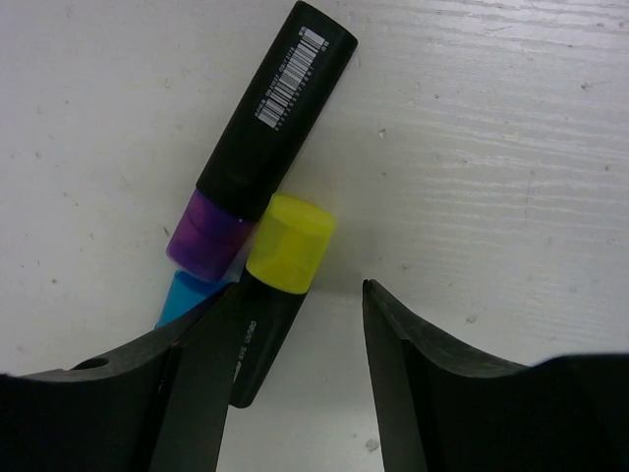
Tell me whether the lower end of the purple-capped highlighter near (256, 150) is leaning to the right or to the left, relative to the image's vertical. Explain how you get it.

Ends: lower (189, 272); upper (329, 18)
Result: To the left.

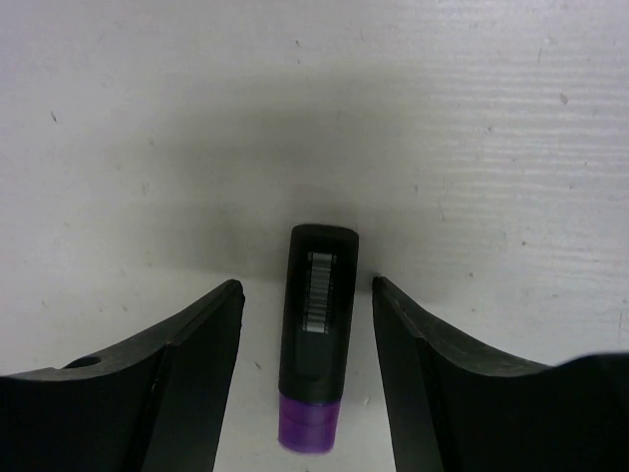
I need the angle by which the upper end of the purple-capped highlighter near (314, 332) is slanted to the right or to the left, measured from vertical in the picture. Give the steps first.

Ends: upper (323, 225); lower (304, 452)
Result: 5 degrees to the right.

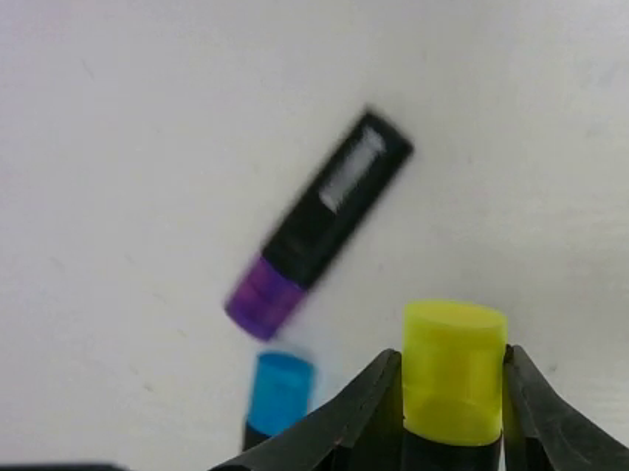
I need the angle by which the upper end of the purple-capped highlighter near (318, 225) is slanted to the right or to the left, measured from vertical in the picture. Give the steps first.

Ends: upper (391, 125); lower (243, 329)
Result: 36 degrees to the right.

